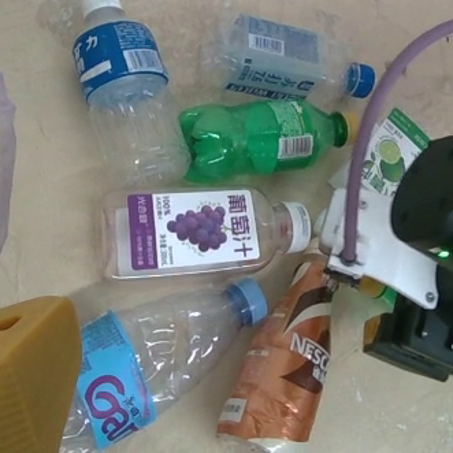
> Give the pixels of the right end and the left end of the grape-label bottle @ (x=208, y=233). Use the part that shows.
(x=310, y=226) and (x=103, y=239)
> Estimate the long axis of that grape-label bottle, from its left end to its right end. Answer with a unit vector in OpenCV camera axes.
x=0.93, y=-0.05, z=0.38
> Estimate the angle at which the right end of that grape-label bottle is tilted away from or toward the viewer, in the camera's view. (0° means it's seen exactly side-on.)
21° away
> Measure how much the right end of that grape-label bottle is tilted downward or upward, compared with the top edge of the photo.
4° up
